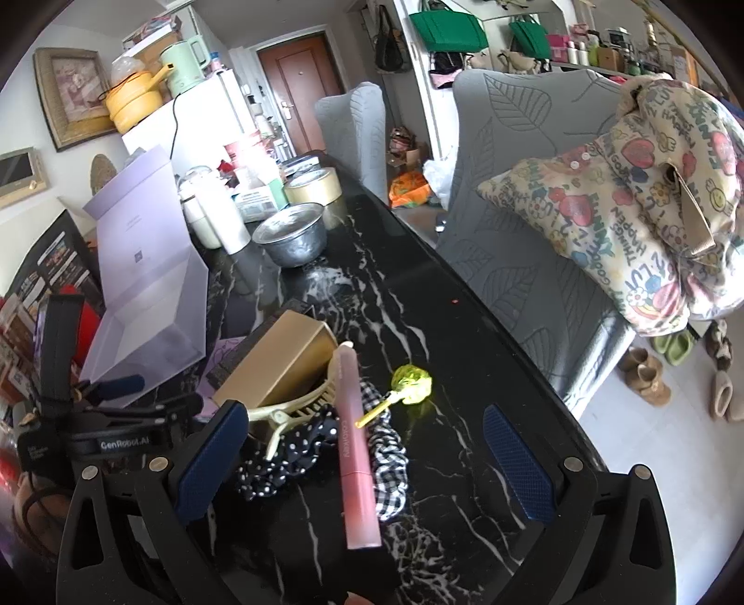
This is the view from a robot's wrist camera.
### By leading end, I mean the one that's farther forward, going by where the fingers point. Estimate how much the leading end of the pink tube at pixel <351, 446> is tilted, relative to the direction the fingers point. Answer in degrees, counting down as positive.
-25

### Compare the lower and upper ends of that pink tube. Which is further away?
the upper end

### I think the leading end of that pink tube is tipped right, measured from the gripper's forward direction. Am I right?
nope

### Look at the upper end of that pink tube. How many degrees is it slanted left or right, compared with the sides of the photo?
left by 7 deg

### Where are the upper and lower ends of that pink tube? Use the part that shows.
<339, 342> and <366, 548>

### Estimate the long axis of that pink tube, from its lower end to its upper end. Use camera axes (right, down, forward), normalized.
[-0.15, -0.59, 0.79]

